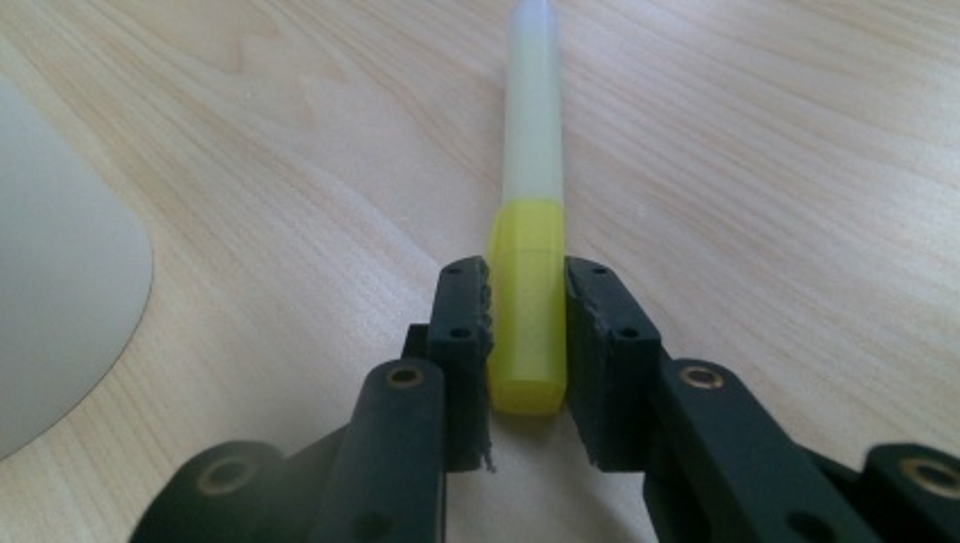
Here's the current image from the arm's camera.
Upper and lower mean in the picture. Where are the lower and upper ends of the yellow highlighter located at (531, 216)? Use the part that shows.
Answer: (525, 413) and (536, 0)
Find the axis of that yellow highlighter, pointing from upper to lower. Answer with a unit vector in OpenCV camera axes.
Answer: (-0.07, 0.88, -0.47)
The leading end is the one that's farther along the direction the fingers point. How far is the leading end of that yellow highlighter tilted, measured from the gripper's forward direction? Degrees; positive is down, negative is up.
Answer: -44
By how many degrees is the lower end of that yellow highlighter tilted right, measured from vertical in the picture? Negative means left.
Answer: -2
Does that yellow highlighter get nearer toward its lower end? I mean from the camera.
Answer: yep
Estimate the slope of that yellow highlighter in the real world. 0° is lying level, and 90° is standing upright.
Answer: 4 deg
